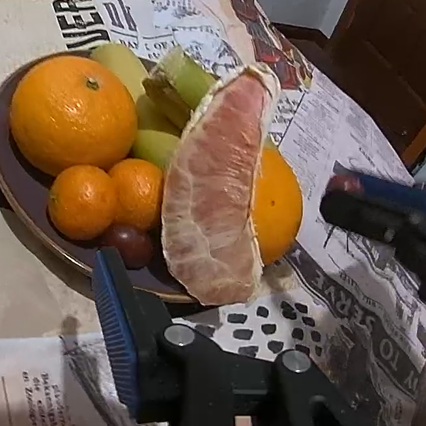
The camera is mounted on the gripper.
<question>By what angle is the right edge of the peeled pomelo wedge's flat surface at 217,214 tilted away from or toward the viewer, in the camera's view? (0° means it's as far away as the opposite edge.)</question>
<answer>2 degrees away</answer>
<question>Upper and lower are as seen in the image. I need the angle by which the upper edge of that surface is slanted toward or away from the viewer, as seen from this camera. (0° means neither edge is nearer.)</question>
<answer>5 degrees toward</answer>
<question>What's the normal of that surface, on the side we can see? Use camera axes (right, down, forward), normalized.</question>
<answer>[0.02, 0.08, -1.00]</answer>
